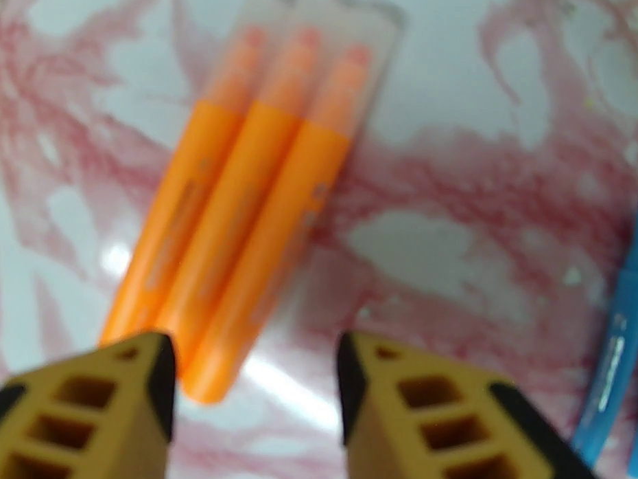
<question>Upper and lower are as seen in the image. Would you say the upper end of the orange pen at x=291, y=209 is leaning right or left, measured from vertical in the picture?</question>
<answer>Right.</answer>
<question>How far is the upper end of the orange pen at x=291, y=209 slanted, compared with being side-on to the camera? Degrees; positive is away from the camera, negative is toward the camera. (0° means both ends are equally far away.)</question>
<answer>-4</answer>
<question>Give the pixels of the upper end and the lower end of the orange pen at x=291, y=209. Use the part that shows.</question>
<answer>x=381, y=11 and x=194, y=399</answer>
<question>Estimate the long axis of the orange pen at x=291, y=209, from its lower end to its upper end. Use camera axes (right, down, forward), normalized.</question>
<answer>x=0.43, y=-0.90, z=-0.09</answer>
